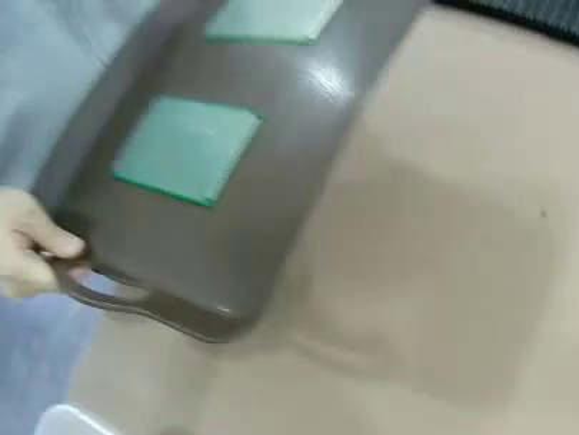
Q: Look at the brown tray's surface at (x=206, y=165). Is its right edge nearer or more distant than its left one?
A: nearer
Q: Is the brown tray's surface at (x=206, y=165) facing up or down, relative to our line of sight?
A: up
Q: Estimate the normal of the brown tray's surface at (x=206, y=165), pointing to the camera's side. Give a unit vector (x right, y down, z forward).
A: x=-0.33, y=-0.43, z=-0.84
